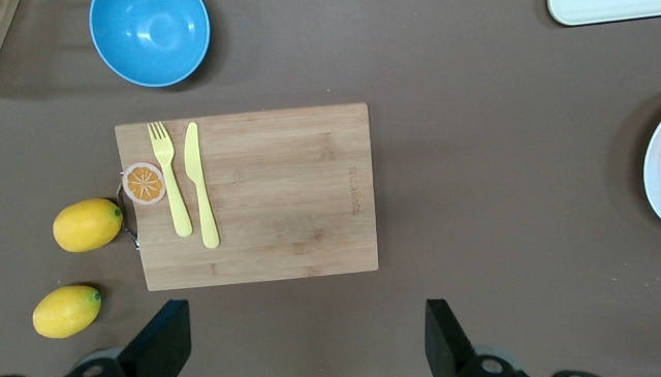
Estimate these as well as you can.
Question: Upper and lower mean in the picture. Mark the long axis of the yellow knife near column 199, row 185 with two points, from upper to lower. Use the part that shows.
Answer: column 186, row 123 and column 213, row 248

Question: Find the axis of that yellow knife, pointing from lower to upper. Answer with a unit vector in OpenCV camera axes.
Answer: x=-0.15, y=-0.95, z=-0.28

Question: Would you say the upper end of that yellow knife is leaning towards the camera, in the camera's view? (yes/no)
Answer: yes

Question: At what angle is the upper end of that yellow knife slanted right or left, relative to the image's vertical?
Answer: left by 13 degrees

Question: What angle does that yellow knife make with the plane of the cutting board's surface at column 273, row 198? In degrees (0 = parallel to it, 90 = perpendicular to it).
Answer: 0 degrees

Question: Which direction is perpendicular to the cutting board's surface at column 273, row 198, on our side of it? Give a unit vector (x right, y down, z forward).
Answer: x=0.04, y=0.28, z=-0.96

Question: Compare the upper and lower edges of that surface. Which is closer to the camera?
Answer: upper

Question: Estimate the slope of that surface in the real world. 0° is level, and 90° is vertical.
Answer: 1 degree

